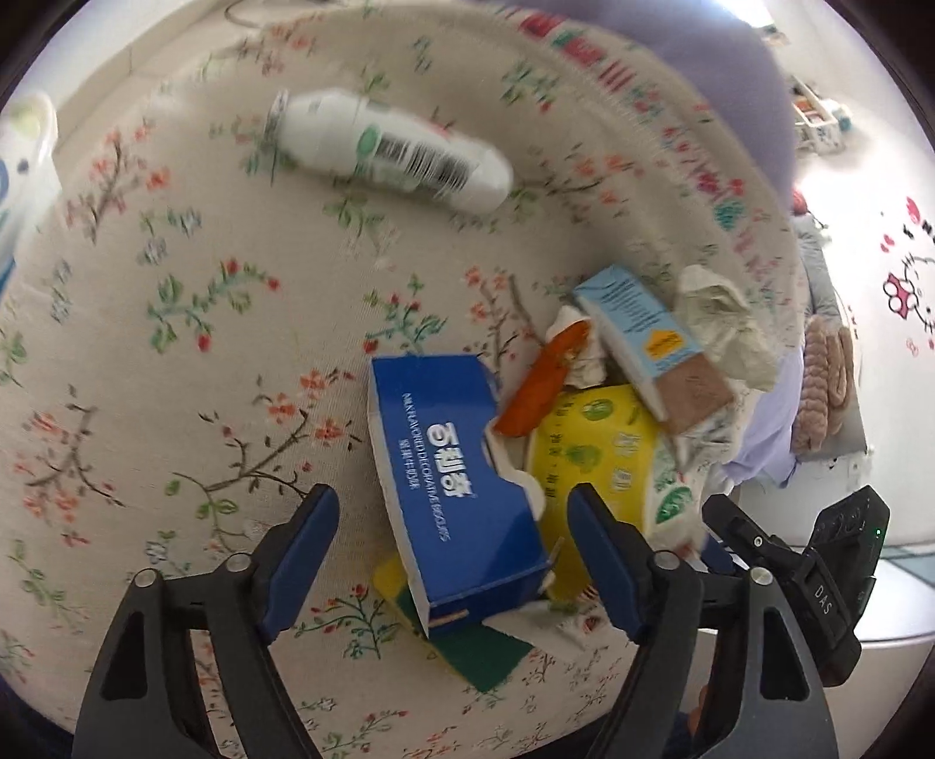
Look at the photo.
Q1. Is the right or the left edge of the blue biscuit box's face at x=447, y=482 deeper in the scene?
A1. the right edge

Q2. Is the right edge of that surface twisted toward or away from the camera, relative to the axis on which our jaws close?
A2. away from the camera

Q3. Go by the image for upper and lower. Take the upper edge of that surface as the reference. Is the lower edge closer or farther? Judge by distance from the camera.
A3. closer

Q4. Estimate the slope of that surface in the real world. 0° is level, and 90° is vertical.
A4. 28°

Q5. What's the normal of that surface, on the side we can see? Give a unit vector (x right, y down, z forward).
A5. (0.38, -0.52, -0.77)

